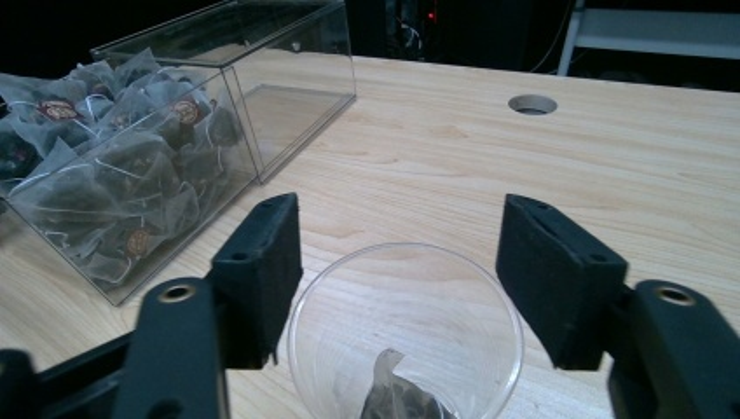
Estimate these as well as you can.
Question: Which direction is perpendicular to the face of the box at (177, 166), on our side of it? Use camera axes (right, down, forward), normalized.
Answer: [0.87, 0.23, -0.43]

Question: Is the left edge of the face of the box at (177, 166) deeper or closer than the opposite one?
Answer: closer

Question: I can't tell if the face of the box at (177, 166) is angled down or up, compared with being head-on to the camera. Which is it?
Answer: down

